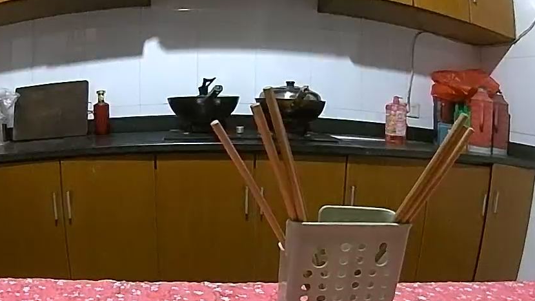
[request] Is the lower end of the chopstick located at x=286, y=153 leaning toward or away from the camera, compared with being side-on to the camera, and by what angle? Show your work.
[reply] Ends: lower x=303, y=220; upper x=267, y=86
Axis, upper to lower (right, down, forward): x=0.27, y=0.94, z=0.21
Result: 14° away
